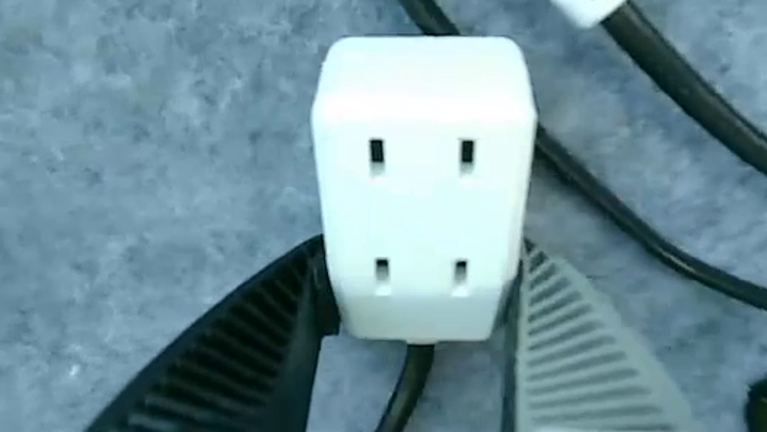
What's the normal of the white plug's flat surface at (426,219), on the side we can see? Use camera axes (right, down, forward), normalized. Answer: (-0.05, 0.68, -0.73)
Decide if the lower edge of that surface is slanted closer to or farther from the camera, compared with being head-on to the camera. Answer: Farther from the camera.
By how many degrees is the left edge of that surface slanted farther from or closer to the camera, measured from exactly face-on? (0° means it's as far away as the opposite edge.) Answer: 0°.
